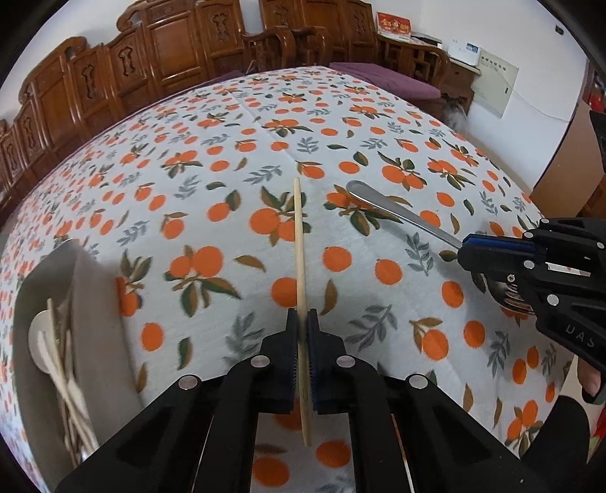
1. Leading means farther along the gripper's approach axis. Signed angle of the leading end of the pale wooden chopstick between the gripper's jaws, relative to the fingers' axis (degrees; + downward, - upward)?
-41
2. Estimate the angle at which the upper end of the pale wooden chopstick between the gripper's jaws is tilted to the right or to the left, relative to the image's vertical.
Left by 2 deg
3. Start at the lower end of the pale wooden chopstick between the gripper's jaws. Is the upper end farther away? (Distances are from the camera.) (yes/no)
Yes
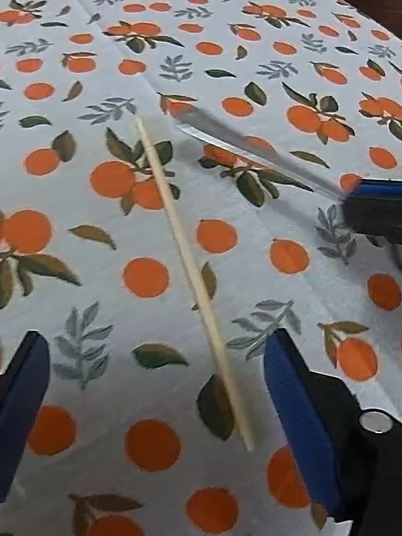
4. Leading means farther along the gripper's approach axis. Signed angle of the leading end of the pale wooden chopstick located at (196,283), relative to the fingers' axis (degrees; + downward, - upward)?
-39
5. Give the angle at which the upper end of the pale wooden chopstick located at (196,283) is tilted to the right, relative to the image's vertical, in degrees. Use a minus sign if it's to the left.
-19
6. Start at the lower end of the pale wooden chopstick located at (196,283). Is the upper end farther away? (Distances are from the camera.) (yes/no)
Yes
